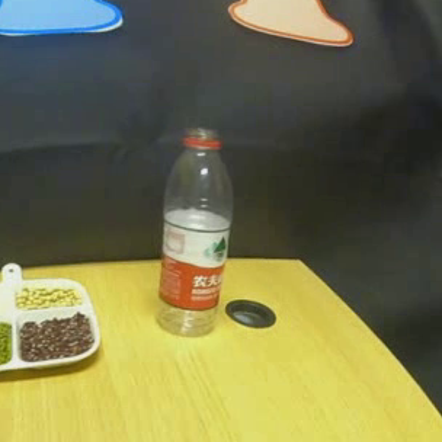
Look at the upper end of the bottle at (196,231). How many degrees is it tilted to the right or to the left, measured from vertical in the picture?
Right by 4 deg.
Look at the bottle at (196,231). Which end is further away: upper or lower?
Lower.
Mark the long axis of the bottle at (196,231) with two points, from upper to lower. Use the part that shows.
(199,128) and (185,335)
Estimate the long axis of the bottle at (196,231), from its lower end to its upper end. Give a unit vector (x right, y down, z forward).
[0.11, -0.98, -0.15]
